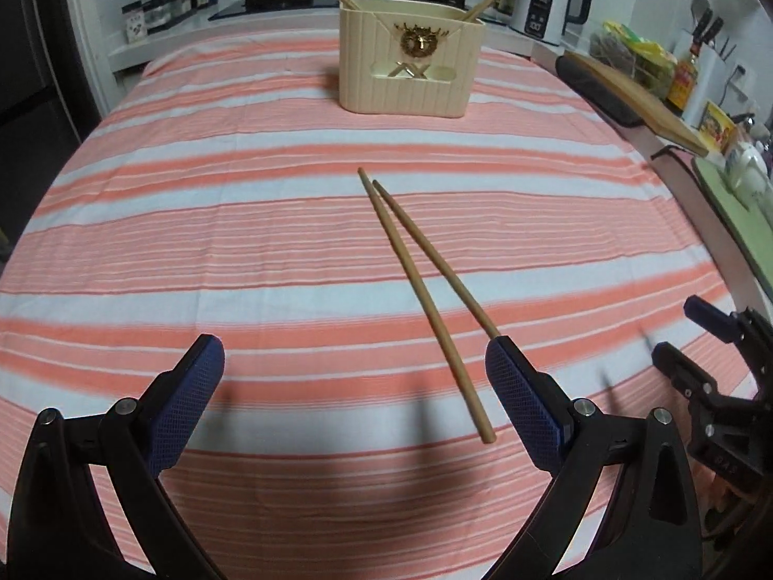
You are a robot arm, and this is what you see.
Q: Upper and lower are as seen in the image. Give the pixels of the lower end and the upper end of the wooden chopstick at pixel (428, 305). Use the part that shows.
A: (491, 443) and (358, 168)
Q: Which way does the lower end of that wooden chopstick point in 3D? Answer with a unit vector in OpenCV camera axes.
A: x=0.36, y=0.82, z=-0.45
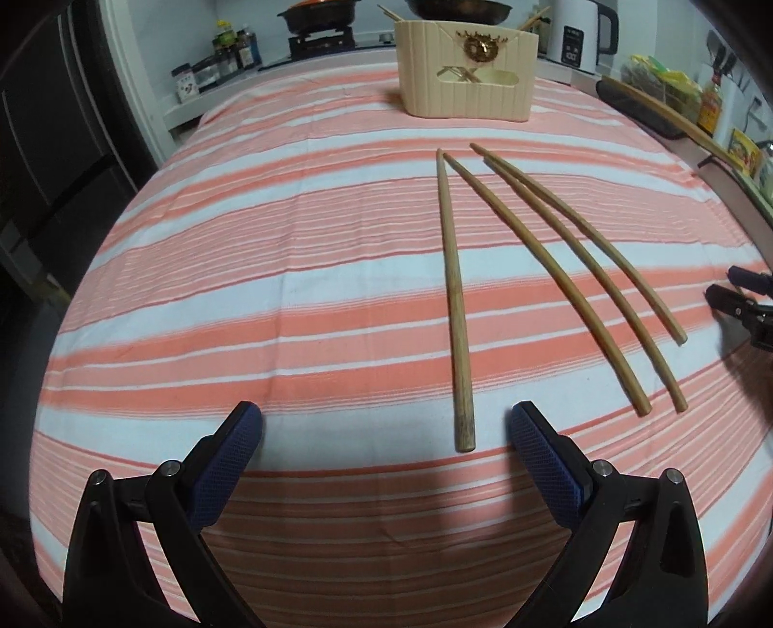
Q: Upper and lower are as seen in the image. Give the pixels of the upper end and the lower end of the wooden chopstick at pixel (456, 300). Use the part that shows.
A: (436, 149) and (462, 452)
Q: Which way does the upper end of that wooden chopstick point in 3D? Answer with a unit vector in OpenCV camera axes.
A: x=0.06, y=-0.83, z=0.55
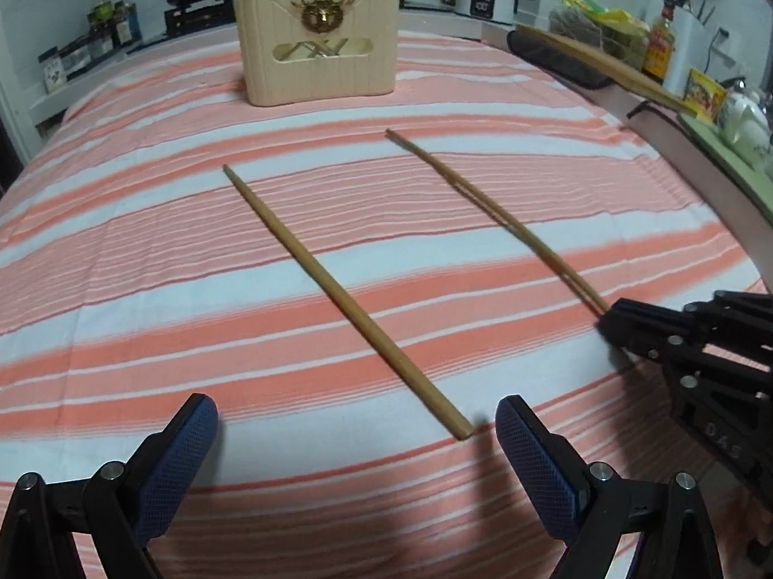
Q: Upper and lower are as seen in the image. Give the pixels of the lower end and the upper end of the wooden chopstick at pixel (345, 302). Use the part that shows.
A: (468, 437) and (222, 166)
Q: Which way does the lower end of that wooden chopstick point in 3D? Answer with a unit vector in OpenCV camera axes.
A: x=0.64, y=0.63, z=-0.44
